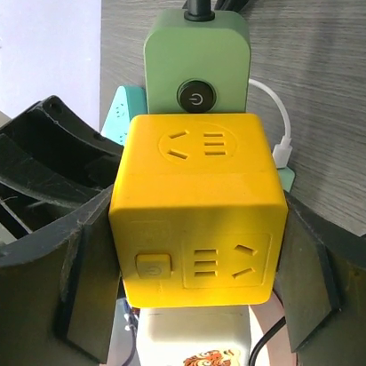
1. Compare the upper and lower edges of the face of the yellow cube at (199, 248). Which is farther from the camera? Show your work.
Normal (right, down, forward): (-0.01, 0.59, -0.80)
Result: The lower edge.
